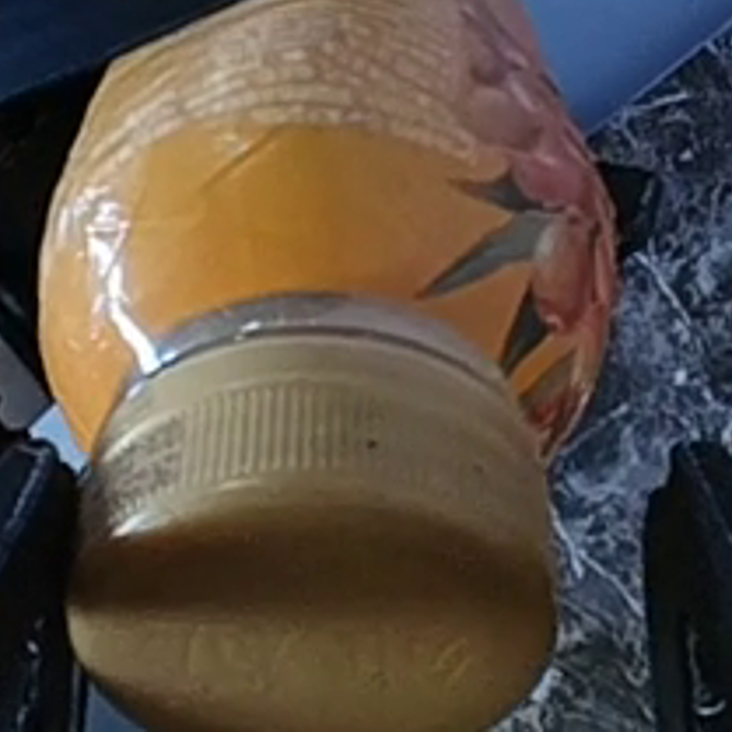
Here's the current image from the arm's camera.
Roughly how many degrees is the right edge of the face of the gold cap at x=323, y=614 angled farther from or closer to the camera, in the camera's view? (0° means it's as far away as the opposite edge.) 6 deg closer
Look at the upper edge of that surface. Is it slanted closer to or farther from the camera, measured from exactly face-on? Closer
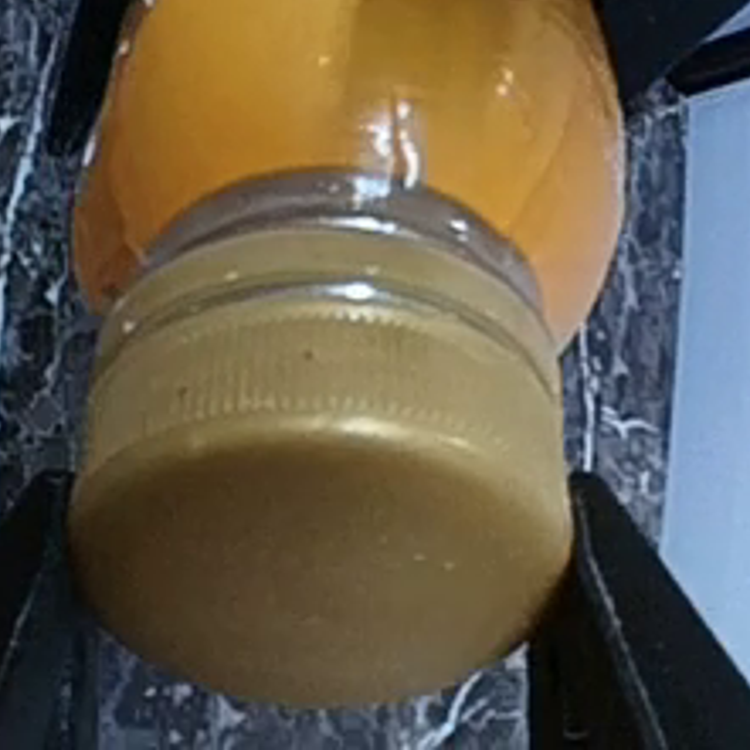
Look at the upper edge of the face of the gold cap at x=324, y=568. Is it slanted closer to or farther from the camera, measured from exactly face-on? Closer
